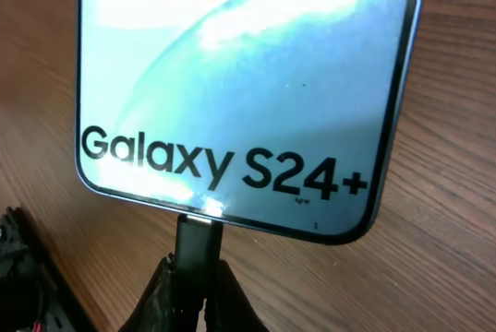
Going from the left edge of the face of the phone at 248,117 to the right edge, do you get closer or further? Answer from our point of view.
closer
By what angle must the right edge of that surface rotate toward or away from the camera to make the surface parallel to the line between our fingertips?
turn it away from the camera by 17°
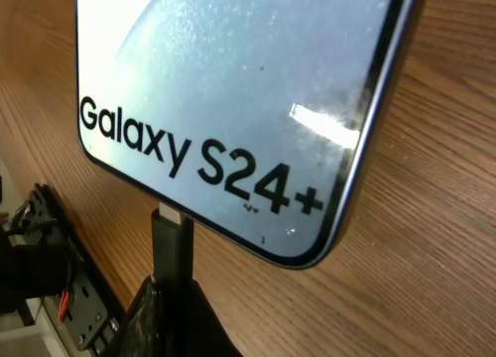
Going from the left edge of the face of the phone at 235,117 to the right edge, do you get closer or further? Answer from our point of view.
closer
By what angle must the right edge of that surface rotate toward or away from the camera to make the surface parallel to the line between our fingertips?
turn it away from the camera by 40°
